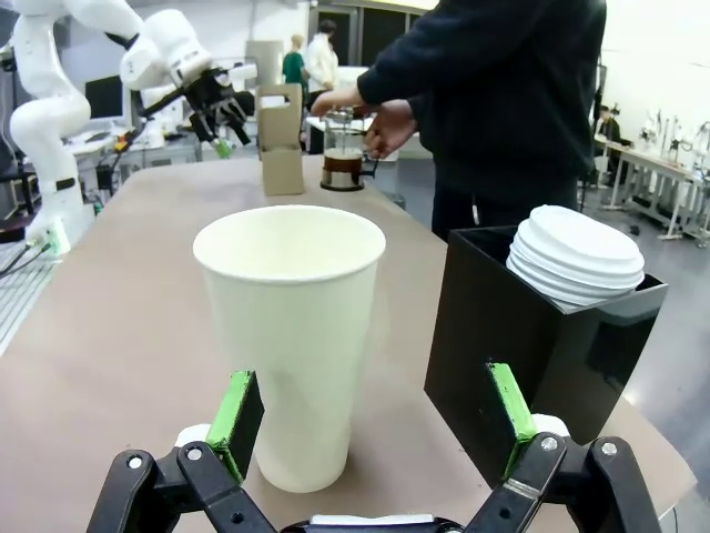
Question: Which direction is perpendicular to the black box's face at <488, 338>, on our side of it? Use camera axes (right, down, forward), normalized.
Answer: [-0.93, 0.11, -0.34]

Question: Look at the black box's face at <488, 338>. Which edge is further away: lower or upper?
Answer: Lower

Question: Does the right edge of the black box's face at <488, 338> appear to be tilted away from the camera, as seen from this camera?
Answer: No

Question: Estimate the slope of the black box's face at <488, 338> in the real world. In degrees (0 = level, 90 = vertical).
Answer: 89°

